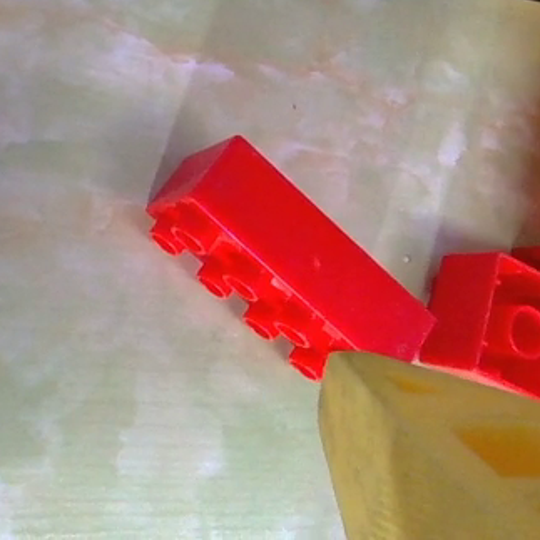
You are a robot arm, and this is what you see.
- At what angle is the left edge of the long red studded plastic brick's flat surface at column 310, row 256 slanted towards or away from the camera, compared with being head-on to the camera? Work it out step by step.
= Normal (right, down, forward): x=0.49, y=-0.02, z=-0.87
Result: towards by 33 deg
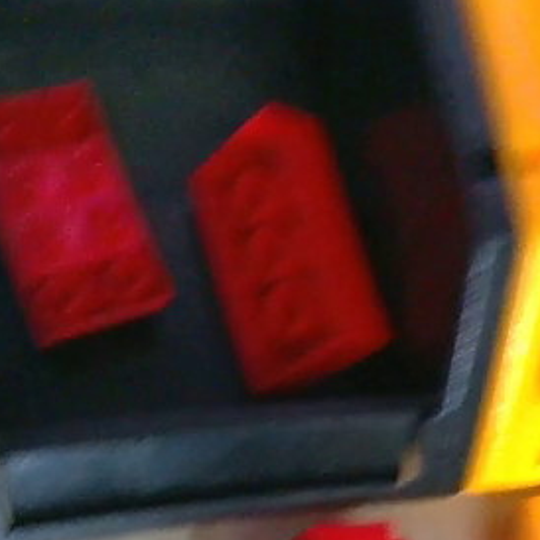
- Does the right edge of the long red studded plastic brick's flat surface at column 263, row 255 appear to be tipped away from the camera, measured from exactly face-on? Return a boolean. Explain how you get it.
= Normal (right, down, forward): x=-0.63, y=-0.13, z=-0.77
Result: false
